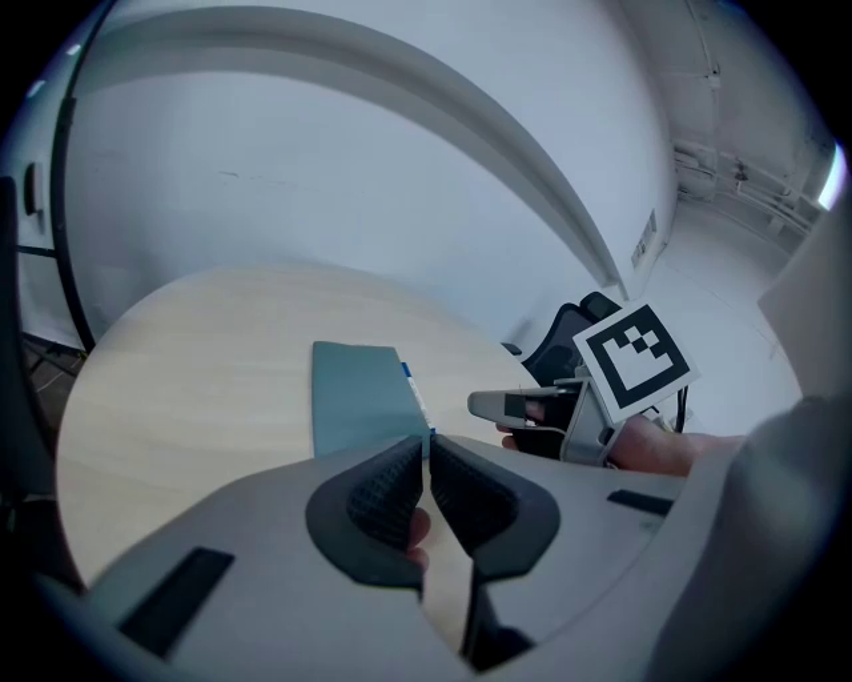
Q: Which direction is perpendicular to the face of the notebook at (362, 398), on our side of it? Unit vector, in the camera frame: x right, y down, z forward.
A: x=0.39, y=-0.76, z=-0.51
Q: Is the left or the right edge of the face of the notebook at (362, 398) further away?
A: Right.
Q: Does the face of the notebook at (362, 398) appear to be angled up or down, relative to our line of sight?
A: Up.
